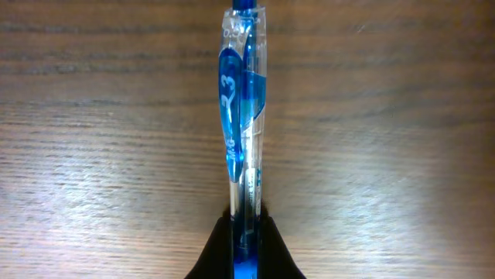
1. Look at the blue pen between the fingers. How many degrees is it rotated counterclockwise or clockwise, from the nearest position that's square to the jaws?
CCW by 1°.
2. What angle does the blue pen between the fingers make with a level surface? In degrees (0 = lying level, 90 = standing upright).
5°.
